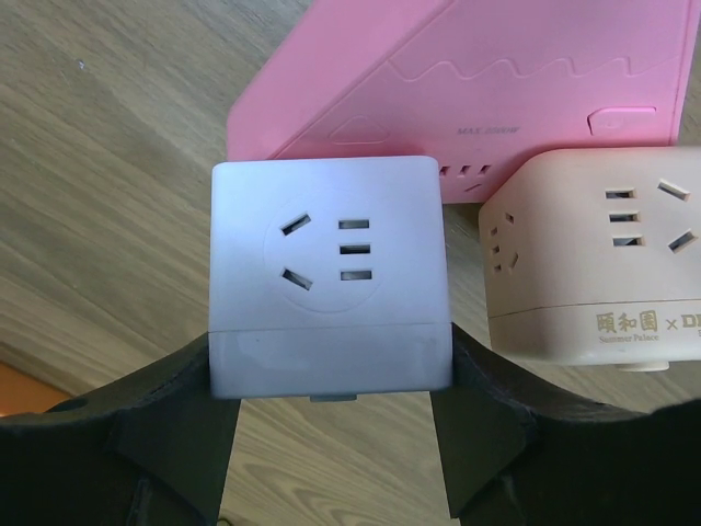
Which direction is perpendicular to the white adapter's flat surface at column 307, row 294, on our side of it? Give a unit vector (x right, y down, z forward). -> [0.01, -0.16, -0.99]
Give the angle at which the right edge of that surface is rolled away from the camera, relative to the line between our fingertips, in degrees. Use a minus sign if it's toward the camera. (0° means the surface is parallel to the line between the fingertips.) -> 1
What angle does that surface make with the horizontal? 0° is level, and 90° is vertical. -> 35 degrees
